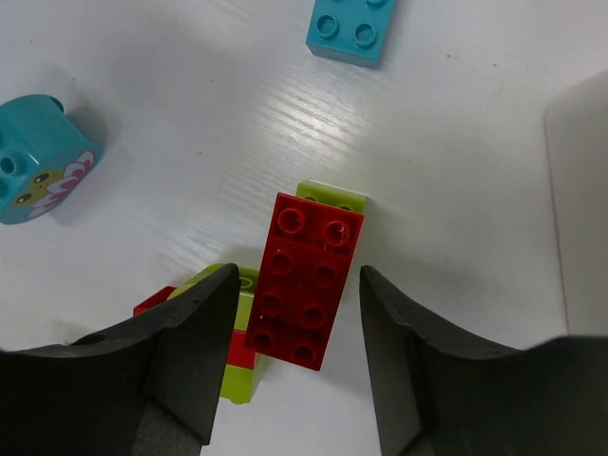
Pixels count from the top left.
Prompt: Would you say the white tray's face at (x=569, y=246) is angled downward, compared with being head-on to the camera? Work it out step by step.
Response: Normal (right, down, forward): x=-0.98, y=0.21, z=0.07
Result: yes

